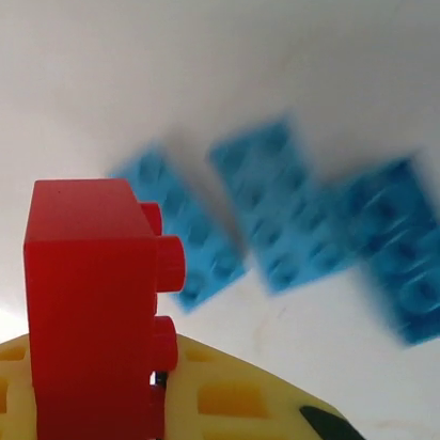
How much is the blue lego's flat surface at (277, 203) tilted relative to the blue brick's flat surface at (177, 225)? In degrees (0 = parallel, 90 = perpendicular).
2 degrees
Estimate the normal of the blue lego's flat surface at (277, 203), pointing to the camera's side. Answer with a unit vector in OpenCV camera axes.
(0.06, 0.07, -1.00)
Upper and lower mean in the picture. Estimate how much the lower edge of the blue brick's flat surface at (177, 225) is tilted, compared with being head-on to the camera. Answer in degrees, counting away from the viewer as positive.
5
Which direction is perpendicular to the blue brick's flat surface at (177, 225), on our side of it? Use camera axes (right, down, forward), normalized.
(0.09, 0.07, -0.99)
